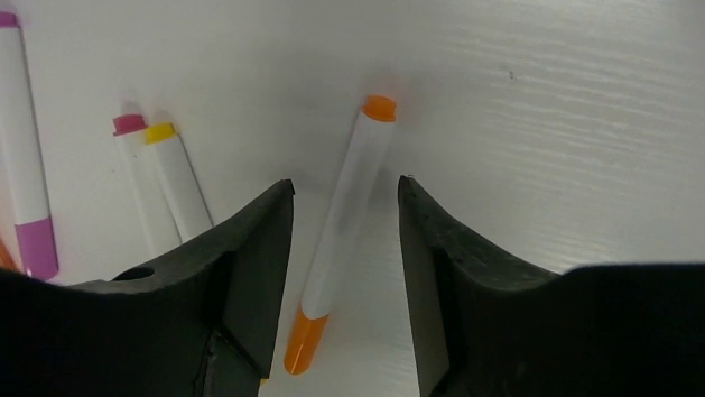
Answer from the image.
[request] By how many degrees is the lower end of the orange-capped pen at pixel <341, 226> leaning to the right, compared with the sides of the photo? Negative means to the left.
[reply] -19
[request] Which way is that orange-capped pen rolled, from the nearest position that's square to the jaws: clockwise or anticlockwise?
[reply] clockwise
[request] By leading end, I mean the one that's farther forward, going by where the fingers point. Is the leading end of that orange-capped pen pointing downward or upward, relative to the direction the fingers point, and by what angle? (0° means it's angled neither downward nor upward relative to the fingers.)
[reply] 53 deg upward
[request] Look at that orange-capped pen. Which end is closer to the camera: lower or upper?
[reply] the upper end
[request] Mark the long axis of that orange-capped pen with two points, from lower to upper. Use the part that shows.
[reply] <291, 375> and <385, 95>
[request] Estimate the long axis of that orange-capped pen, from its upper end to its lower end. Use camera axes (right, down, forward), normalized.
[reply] (-0.30, 0.88, 0.37)
